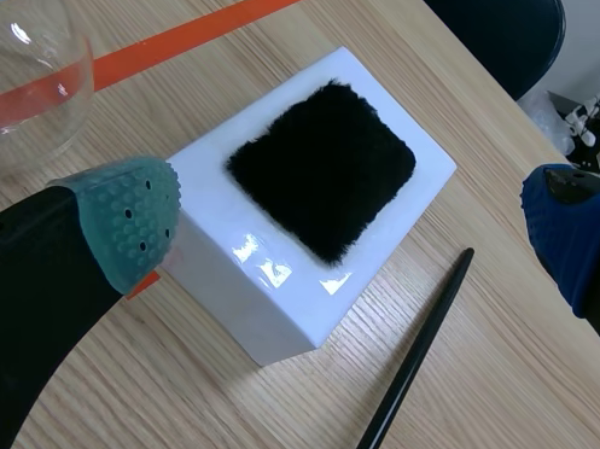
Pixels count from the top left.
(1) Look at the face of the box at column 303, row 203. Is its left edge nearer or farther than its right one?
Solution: nearer
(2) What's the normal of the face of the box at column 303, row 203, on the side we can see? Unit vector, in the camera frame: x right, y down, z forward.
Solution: (0.32, -0.31, -0.90)
